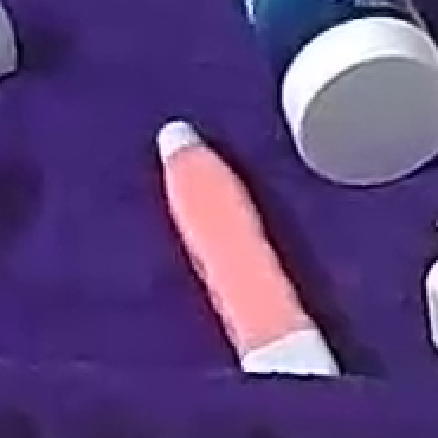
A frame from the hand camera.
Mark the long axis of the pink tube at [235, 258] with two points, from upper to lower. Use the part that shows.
[167, 123] and [304, 392]
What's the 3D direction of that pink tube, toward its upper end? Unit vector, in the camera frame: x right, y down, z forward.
(-0.32, -0.61, 0.72)
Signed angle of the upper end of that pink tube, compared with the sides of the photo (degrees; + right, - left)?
-27
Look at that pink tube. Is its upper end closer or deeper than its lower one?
Deeper
